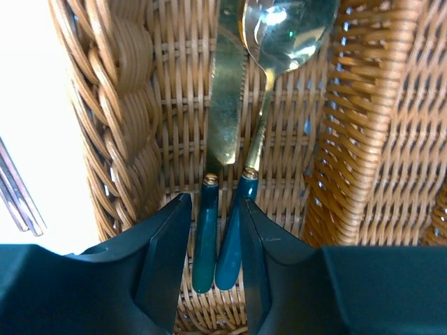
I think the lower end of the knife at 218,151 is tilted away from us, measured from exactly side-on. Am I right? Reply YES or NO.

YES

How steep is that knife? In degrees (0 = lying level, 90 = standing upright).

6°

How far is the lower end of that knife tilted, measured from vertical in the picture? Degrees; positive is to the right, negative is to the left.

-8

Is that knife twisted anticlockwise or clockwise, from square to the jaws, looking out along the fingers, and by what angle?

10° clockwise

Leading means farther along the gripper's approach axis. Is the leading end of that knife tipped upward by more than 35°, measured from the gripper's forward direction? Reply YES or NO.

YES

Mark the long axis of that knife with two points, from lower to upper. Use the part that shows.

197,292 and 240,0

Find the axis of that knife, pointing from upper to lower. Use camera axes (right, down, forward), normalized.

(-0.14, 0.94, 0.29)

